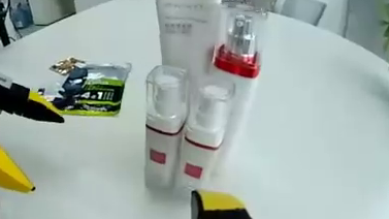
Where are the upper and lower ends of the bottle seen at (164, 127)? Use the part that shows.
(169, 65) and (156, 188)
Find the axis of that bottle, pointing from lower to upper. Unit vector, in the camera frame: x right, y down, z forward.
(0.13, -0.86, -0.49)
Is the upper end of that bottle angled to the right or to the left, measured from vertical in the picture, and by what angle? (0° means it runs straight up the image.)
Right by 6 deg.
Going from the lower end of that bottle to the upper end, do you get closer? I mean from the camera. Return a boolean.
True
